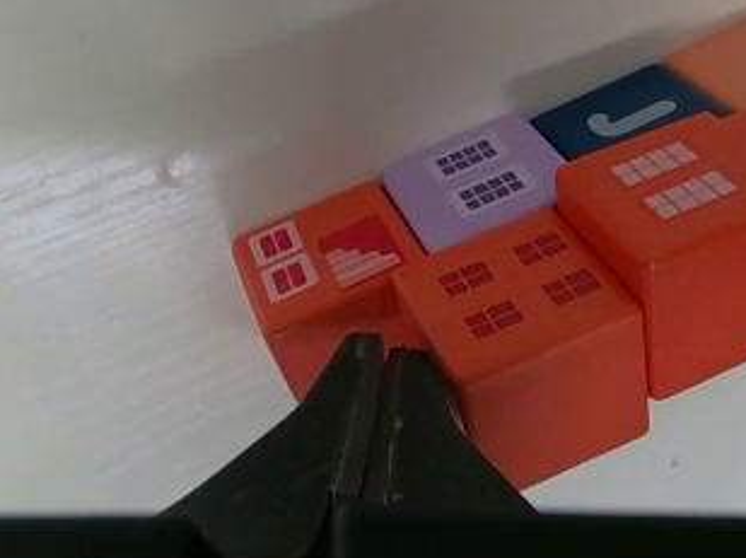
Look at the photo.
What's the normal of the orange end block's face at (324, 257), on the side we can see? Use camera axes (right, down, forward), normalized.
[-0.28, -0.71, -0.64]

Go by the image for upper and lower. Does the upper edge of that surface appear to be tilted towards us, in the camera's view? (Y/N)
N

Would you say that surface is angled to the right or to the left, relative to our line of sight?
to the left

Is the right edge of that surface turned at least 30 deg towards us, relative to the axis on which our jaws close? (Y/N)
N

